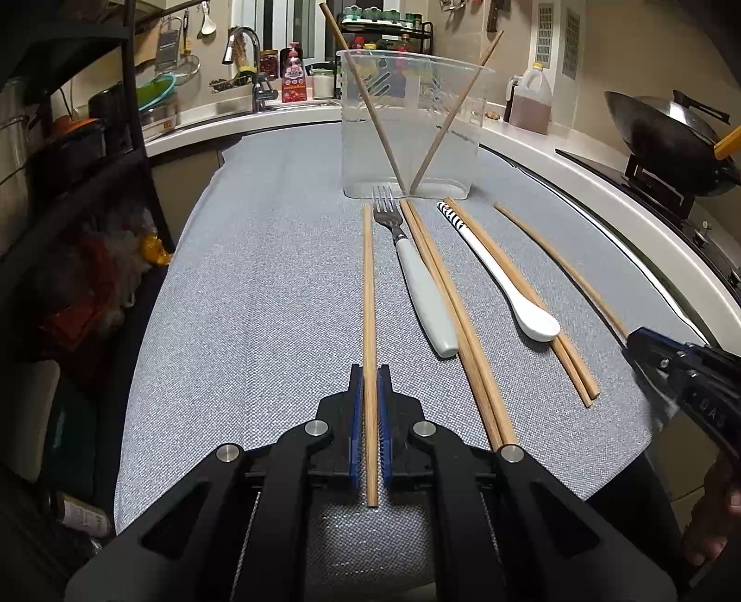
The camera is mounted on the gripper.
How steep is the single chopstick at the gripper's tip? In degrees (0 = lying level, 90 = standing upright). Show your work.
Ends: lower <371, 507>; upper <367, 203>
Axis, upper to lower (right, down, forward): (0.01, 0.67, -0.74)
Up: (0.03, -0.72, -0.70)
Result: 2 deg
